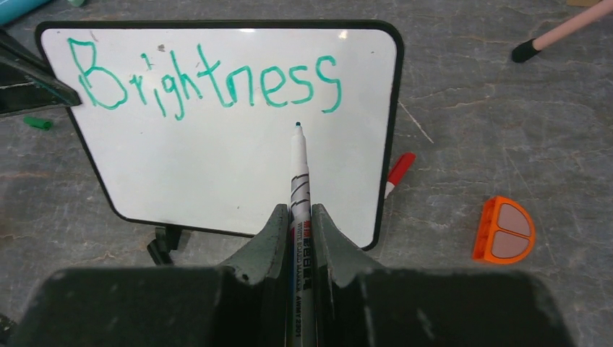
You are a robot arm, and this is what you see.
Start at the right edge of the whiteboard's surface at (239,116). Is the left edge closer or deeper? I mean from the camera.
Deeper.

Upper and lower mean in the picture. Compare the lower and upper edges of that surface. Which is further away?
The lower edge.

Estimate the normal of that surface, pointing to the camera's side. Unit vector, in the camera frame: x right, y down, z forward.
(-0.18, 0.52, -0.84)

